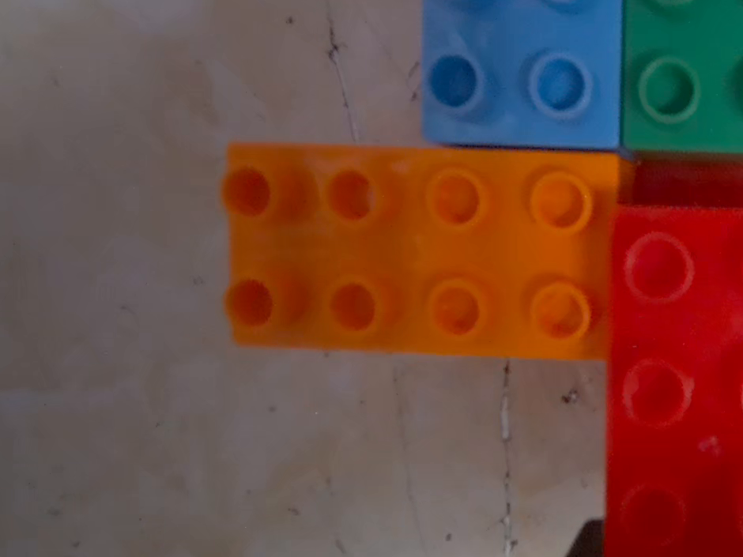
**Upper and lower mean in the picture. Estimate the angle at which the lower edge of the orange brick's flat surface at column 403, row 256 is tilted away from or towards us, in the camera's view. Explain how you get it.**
Normal (right, down, forward): x=-0.54, y=0.12, z=-0.83
Result: 6 degrees away from us

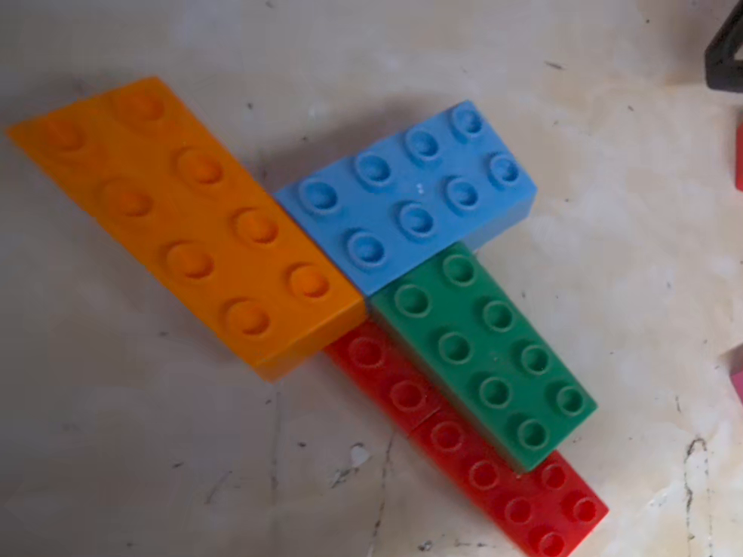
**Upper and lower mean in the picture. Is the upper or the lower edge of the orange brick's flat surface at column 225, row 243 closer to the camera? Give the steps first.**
Normal (right, down, forward): x=-0.07, y=-0.33, z=-0.94
Result: the lower edge

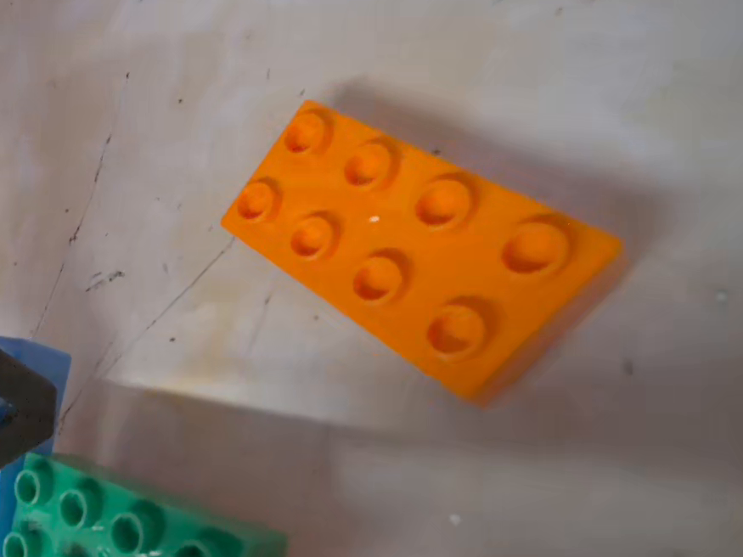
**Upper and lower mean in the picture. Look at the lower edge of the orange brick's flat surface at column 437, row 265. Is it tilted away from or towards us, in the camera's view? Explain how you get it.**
Normal (right, down, forward): x=-0.25, y=-0.27, z=-0.93
Result: towards us

